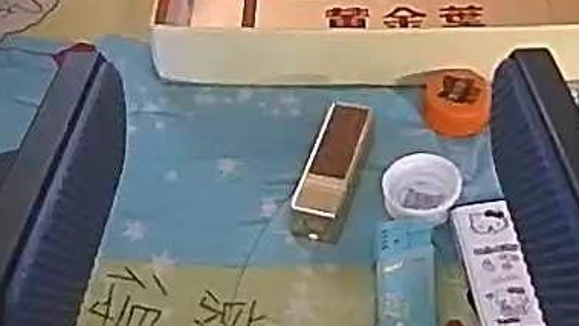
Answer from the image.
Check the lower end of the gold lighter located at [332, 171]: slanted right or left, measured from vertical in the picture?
Left
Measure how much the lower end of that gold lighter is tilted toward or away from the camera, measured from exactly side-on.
Toward by 38 deg
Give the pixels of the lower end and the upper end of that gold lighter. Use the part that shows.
[309, 239] and [354, 104]
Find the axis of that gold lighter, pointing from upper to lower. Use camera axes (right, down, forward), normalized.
(-0.27, 0.75, -0.60)
